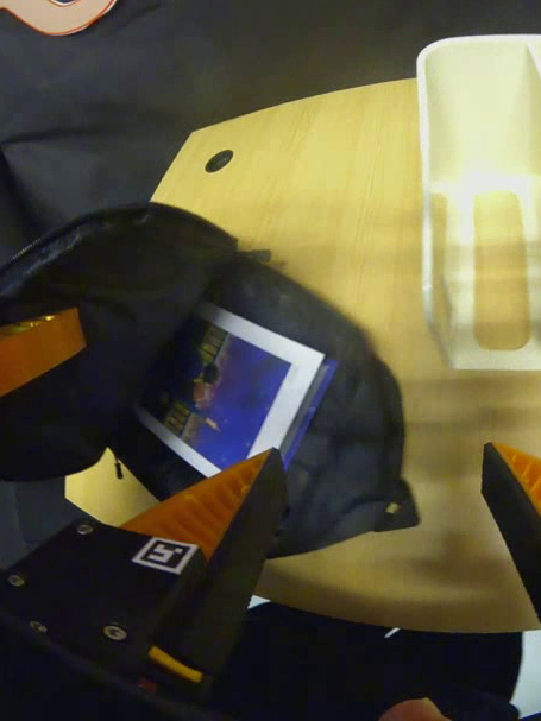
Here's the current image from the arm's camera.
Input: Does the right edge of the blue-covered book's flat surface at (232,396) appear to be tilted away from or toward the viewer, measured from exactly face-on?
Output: toward
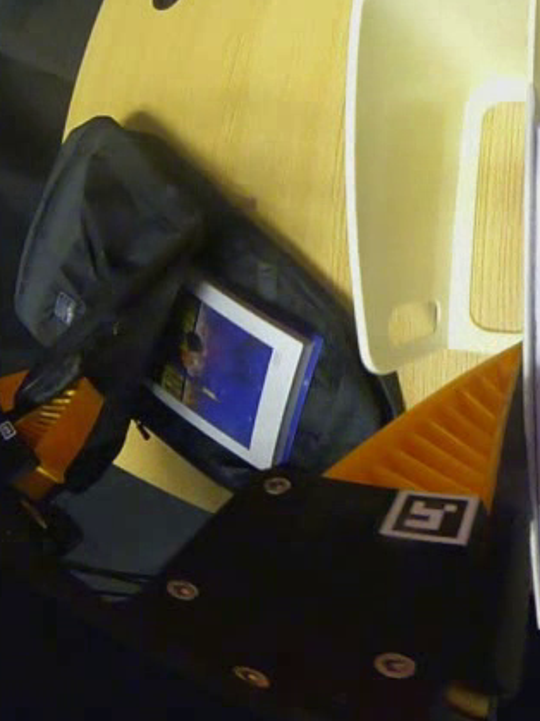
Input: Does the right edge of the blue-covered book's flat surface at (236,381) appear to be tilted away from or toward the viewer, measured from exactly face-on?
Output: toward
